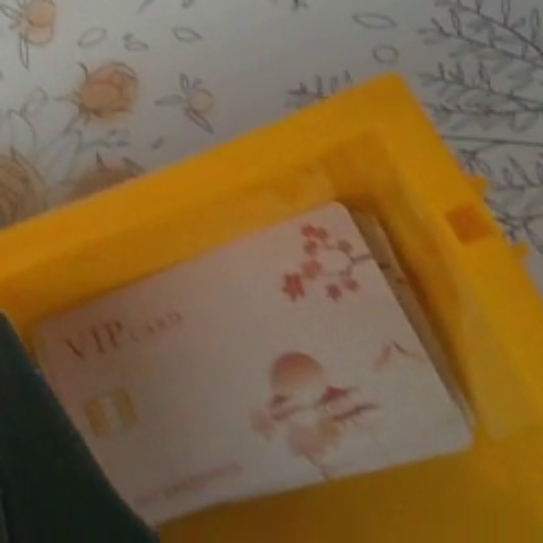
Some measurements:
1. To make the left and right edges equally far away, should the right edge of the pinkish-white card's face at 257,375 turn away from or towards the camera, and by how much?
turn it away from the camera by 4 deg
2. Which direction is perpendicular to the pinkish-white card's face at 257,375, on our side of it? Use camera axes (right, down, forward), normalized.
x=-0.05, y=-0.15, z=-0.99
